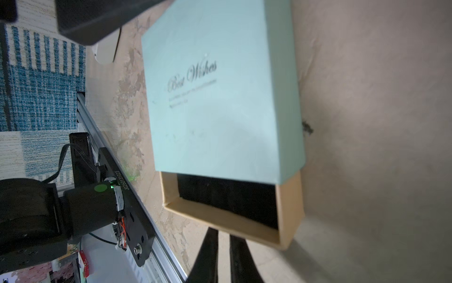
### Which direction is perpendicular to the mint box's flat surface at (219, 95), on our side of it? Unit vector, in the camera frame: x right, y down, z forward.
[-0.59, 0.09, -0.80]

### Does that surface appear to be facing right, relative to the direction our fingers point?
No

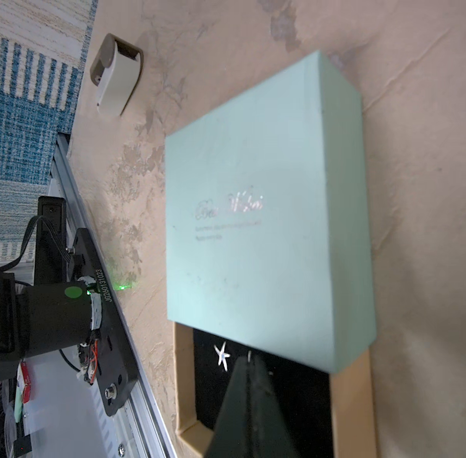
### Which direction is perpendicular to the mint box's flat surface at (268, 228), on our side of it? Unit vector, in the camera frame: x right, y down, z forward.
[-0.69, -0.05, -0.72]

